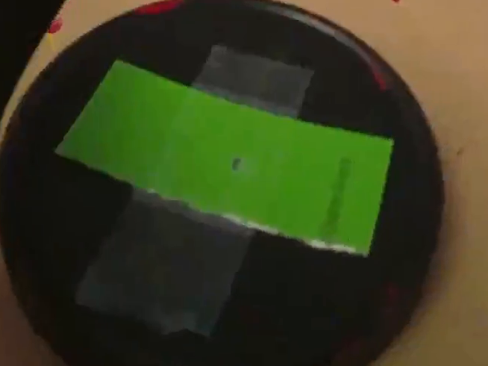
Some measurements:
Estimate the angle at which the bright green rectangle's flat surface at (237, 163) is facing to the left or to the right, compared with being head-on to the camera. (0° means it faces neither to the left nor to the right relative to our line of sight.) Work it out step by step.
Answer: Normal (right, down, forward): x=0.02, y=-0.53, z=-0.85
Result: Right by 1°
